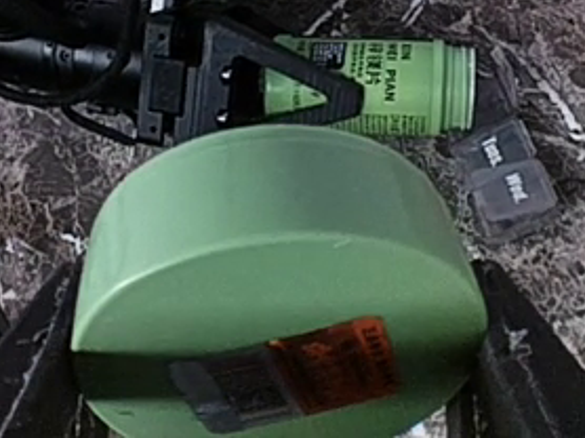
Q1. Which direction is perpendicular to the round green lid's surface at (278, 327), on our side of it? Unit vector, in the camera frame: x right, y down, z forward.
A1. [0.08, 0.65, -0.76]

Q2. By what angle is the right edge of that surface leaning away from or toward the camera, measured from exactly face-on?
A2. 6° away

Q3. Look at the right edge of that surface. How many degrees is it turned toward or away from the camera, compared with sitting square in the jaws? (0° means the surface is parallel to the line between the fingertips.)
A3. 4° away

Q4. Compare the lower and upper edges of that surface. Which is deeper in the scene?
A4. Lower

